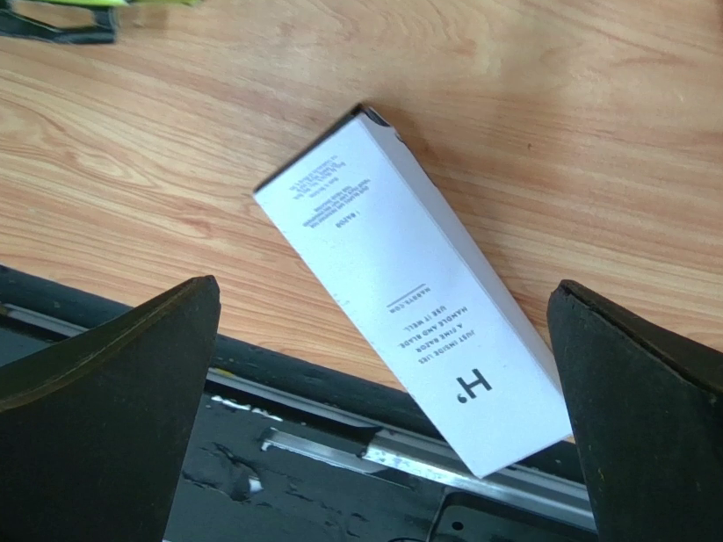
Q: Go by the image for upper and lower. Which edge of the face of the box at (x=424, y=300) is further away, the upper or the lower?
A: Lower.
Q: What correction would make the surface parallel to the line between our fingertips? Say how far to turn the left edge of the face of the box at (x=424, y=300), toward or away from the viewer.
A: Turn it 7° toward the viewer.
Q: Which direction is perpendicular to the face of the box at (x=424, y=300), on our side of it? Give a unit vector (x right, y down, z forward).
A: x=-0.16, y=0.38, z=-0.91
